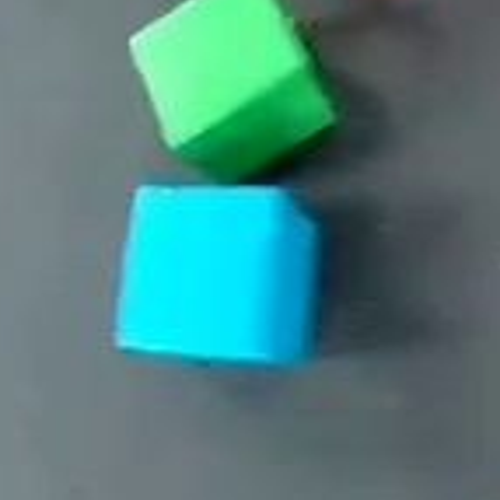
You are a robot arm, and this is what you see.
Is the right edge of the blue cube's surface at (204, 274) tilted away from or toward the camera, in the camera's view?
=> Toward.
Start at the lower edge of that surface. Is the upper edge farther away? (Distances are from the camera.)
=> Yes.
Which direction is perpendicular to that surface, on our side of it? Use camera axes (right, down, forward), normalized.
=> [-0.34, -0.18, -0.92]
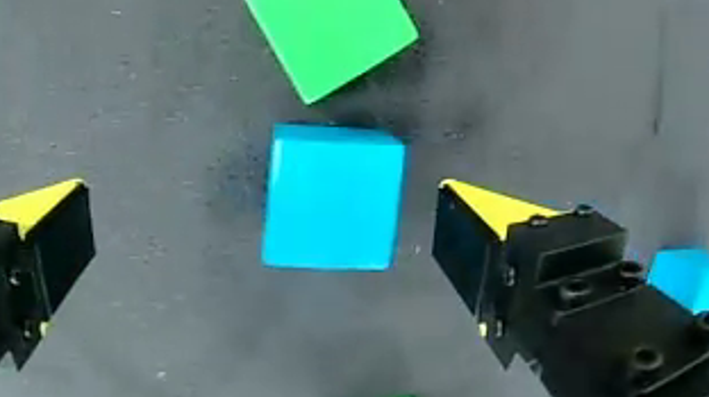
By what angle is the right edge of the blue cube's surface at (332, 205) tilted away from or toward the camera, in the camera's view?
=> Away by 5°.
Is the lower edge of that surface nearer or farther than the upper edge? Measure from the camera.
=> Farther.
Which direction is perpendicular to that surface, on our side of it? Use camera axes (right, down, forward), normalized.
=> [0.14, 0.27, -0.95]
